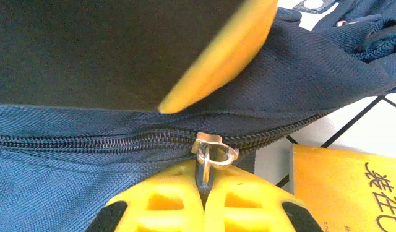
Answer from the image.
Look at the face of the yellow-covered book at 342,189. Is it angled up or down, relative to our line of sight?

Up.

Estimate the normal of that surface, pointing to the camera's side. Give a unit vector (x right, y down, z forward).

x=-0.08, y=-0.58, z=-0.81

